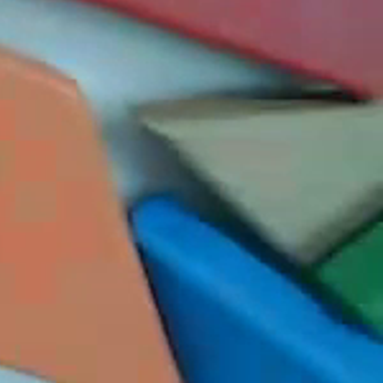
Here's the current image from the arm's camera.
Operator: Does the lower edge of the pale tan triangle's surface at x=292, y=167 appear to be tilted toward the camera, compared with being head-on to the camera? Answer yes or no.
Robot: no
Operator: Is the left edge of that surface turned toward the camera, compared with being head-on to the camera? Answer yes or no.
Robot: yes
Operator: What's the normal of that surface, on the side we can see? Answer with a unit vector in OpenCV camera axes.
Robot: [0.38, 0.34, -0.86]
